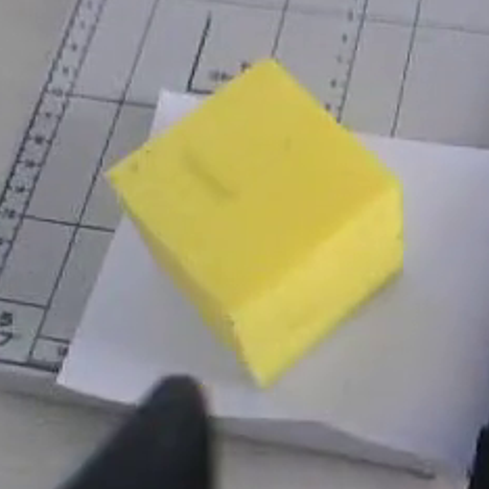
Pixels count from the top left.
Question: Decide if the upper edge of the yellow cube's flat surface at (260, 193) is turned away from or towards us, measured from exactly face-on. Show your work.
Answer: Normal (right, down, forward): (-0.18, -0.41, -0.90)
Result: Away.

